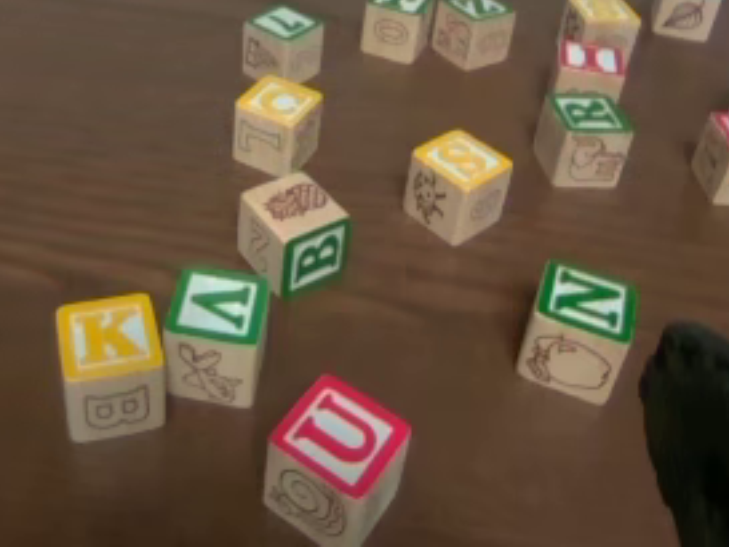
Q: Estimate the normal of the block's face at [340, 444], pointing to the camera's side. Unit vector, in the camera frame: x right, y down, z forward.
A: [0.10, -0.71, -0.69]
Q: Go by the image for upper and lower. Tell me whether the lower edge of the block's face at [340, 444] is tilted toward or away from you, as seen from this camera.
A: toward me
